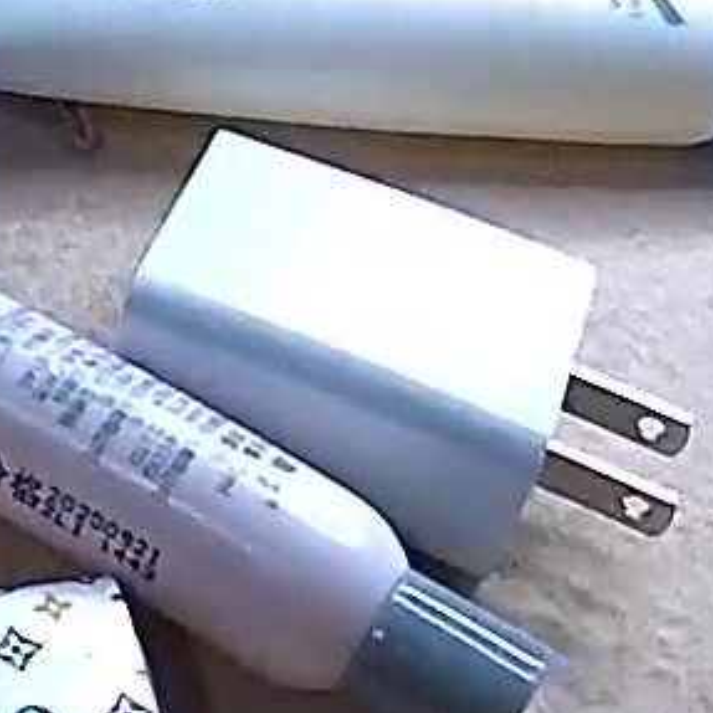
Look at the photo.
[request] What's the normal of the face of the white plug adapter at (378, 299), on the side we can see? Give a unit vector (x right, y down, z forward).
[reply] (0.18, -0.67, -0.72)
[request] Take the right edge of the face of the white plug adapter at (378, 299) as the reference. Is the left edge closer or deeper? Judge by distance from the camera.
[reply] closer
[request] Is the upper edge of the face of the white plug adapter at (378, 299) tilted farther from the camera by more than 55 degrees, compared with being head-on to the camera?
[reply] no
